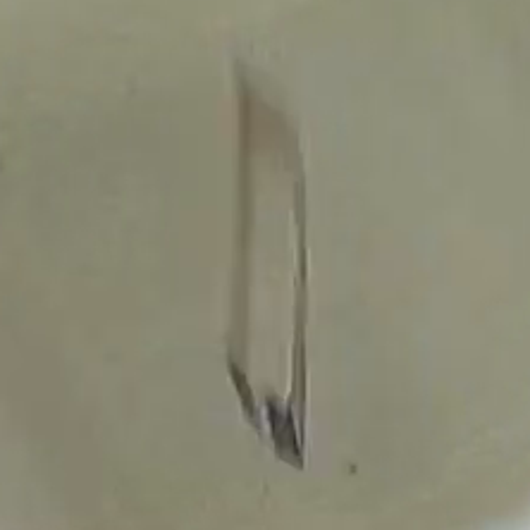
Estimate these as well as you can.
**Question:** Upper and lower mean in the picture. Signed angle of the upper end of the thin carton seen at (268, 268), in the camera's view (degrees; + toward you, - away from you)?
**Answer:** -6

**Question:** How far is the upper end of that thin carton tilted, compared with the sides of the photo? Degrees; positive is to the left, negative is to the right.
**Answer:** 1

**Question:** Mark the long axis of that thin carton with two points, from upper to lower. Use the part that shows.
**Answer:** (265, 67) and (270, 467)

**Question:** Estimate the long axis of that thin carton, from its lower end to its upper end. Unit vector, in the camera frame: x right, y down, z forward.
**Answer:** (-0.01, -0.99, 0.11)

